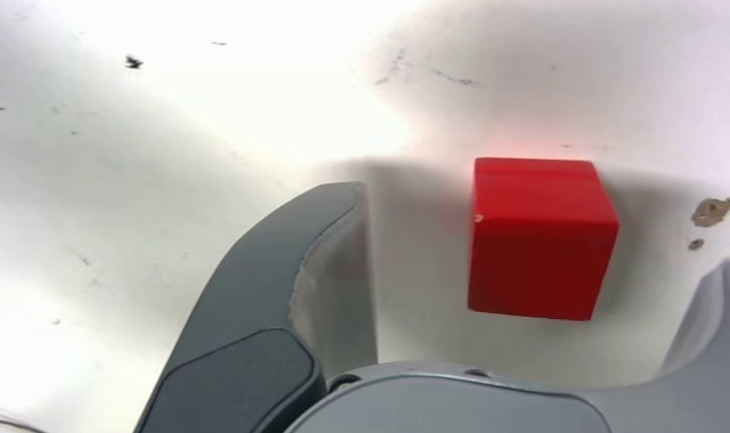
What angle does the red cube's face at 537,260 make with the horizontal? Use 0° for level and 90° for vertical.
4°.
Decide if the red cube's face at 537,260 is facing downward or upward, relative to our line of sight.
Down.
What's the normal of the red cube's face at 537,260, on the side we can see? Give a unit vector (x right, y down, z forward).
[-0.16, 0.51, -0.84]
